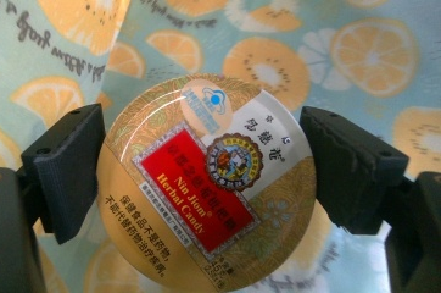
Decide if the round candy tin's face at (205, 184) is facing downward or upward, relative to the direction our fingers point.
upward
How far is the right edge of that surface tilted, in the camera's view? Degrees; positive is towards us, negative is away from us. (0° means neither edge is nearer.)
-3
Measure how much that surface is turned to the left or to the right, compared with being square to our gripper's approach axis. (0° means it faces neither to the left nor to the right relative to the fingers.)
2 degrees to the left
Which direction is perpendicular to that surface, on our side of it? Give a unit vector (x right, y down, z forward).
x=0.11, y=0.03, z=-0.99
